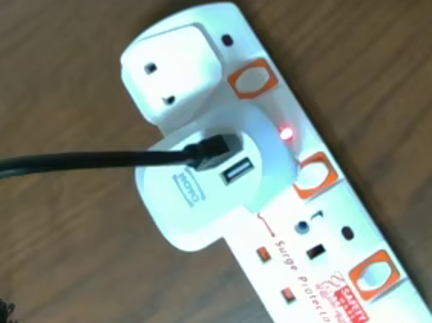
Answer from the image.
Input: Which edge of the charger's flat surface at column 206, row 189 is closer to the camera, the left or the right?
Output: right
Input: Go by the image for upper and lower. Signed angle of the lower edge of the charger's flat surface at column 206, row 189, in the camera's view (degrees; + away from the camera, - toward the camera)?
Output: 6
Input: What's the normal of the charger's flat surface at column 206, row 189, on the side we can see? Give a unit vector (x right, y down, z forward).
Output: (-0.28, 0.05, -0.96)
